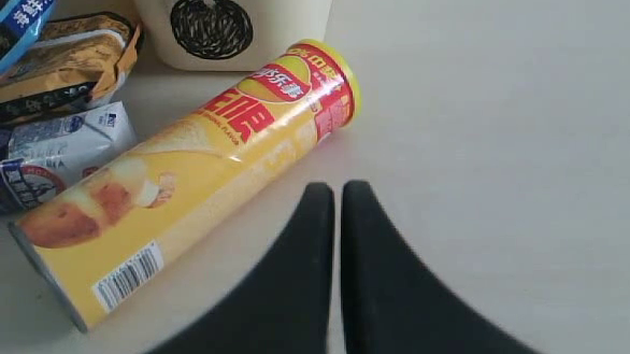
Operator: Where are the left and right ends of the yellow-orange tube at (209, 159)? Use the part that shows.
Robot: (46, 284) and (342, 57)
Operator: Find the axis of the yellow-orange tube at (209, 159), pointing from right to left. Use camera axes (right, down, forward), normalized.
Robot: [-0.65, 0.60, -0.46]
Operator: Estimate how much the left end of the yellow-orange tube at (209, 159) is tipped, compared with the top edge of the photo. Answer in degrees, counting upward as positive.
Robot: -37
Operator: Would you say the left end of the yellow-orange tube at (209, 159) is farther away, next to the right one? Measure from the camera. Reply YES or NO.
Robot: NO
